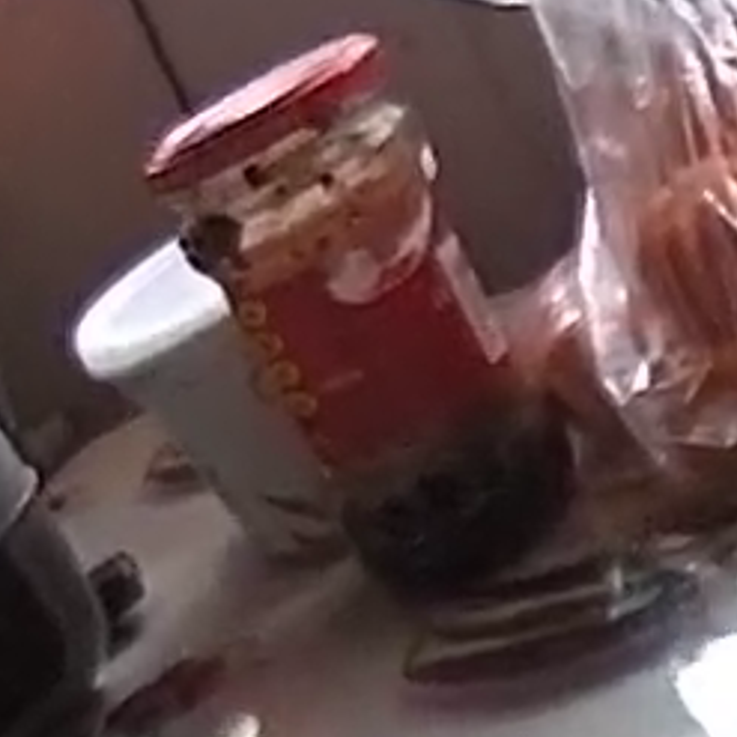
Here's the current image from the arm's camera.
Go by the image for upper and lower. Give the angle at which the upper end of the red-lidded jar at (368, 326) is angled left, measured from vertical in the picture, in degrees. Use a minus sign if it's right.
26
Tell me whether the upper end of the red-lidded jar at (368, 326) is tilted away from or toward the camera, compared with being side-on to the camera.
Toward
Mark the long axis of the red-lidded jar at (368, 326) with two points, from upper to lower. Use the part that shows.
(251, 80) and (494, 570)
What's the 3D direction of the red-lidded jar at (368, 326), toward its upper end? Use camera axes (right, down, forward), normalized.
(-0.46, -0.84, -0.28)
